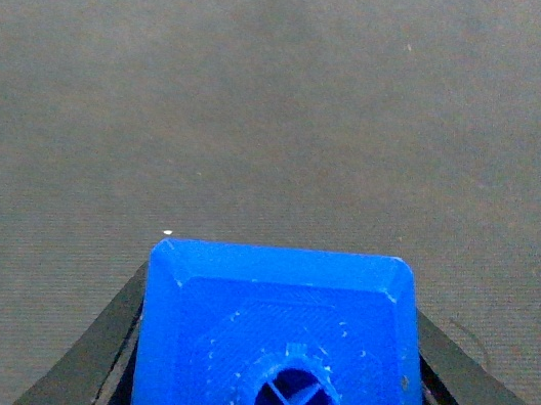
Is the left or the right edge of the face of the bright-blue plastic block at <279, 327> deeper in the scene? right
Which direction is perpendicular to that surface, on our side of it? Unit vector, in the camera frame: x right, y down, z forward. (0.16, -0.24, -0.96)
